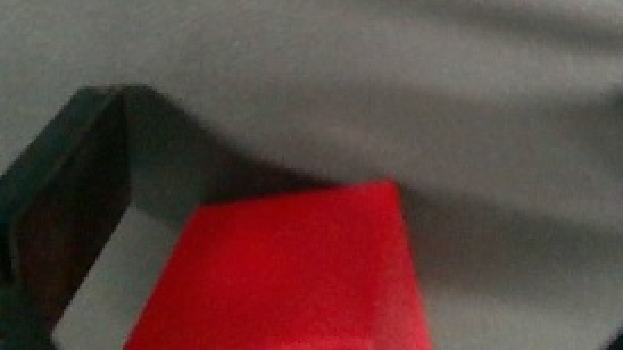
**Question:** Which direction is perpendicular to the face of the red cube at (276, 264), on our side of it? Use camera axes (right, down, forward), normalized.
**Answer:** [-0.16, -0.80, -0.58]

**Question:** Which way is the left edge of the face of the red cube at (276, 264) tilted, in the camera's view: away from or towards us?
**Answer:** Away.

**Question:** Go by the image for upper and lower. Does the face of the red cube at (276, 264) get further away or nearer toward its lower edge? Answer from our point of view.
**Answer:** Nearer.

